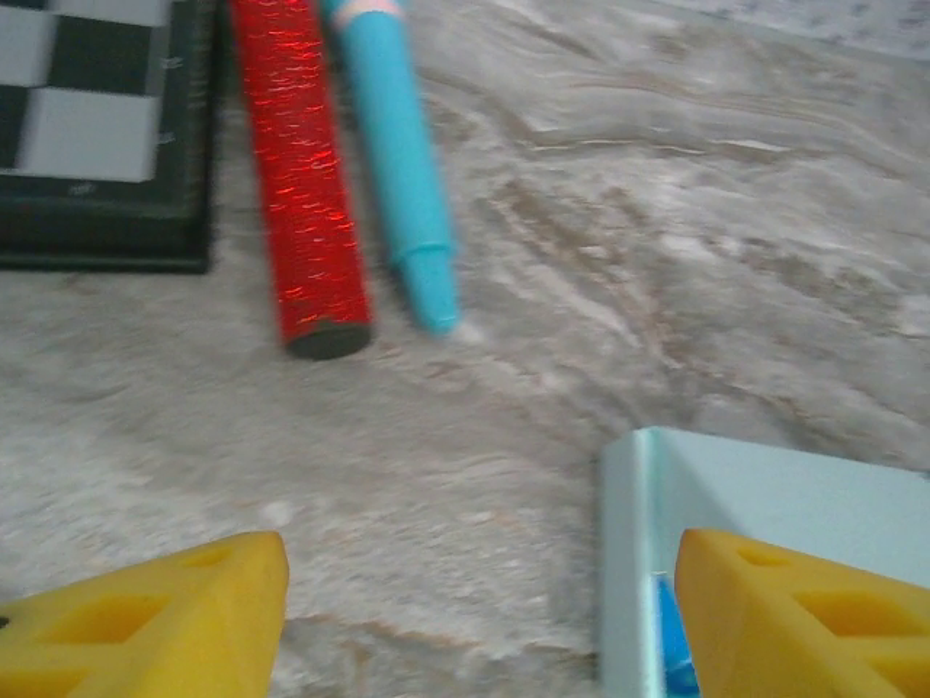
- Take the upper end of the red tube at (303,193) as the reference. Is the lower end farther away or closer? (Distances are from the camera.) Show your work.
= Ends: lower (332,357); upper (271,0)
Axis, upper to lower (right, down, forward): [0.23, 0.94, -0.27]
Result: Closer.
